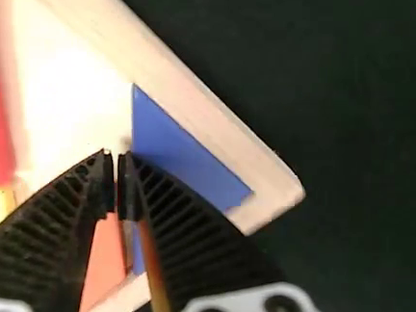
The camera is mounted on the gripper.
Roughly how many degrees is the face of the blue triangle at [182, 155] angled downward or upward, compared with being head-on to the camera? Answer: 33° downward
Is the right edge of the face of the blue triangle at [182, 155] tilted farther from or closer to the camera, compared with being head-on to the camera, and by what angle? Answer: 3° farther from the camera
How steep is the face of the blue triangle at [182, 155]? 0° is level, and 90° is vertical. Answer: 1°
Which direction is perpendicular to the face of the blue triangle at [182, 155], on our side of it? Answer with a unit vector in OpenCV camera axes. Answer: [0.09, 0.54, -0.84]
